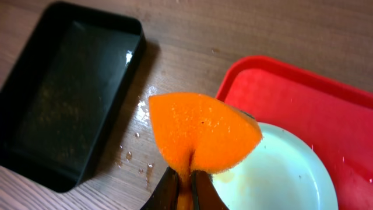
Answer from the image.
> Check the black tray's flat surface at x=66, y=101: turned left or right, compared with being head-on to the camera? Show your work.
Normal (right, down, forward): x=-0.13, y=-0.23, z=-0.97
Result: left
